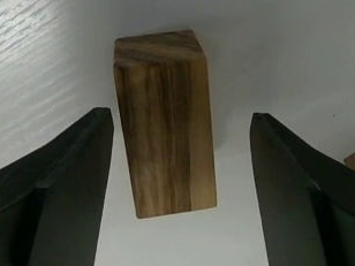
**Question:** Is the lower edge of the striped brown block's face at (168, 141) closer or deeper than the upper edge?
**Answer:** Deeper

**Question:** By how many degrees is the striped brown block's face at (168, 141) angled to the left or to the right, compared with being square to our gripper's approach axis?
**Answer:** Right by 9°

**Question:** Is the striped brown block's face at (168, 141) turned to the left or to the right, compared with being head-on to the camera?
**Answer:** Right

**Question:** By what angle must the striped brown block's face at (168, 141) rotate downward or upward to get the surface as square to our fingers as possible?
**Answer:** Turn it down by 27°

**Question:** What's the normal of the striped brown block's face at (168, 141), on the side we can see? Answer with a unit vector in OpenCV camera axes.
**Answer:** [0.14, 0.51, -0.85]

